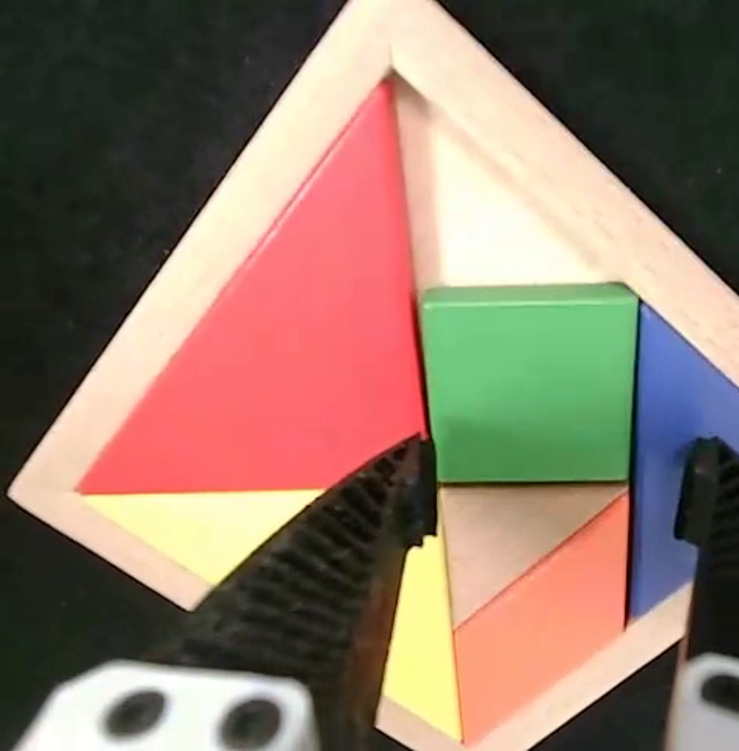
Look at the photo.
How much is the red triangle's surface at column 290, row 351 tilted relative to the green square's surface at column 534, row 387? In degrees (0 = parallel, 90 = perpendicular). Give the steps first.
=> Normal (right, down, forward): (-0.20, 0.43, -0.88)
Other normal: (-0.21, 0.42, -0.88)
Result: 1 deg.
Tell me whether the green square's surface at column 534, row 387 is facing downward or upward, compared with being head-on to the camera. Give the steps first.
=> Normal (right, down, forward): (-0.21, 0.42, -0.88)
Result: Down.
